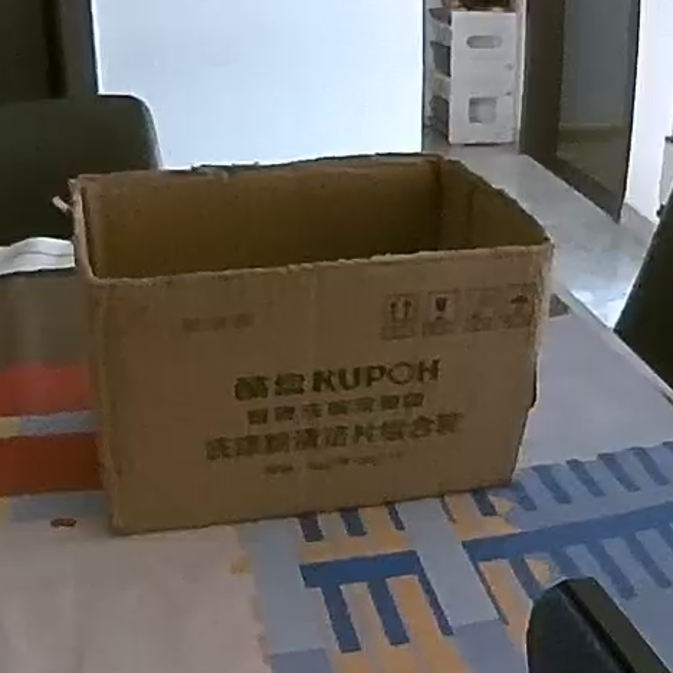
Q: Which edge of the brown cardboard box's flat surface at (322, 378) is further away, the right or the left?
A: The right edge
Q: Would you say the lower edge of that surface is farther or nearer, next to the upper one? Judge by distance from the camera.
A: Farther
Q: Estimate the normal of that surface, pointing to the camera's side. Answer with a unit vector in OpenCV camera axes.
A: (0.26, 0.50, -0.83)
